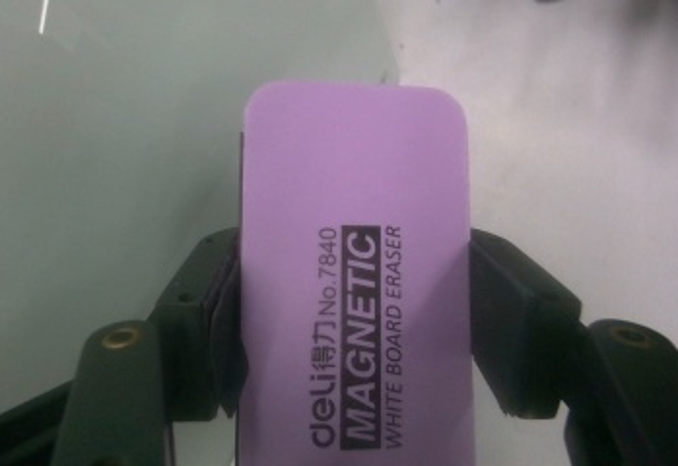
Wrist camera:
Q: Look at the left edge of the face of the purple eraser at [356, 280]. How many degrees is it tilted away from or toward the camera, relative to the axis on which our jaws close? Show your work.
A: Normal (right, down, forward): [0.18, -0.13, -0.97]
Line between the fingertips: [1.00, 0.00, 0.07]
Result: 6 deg toward the camera
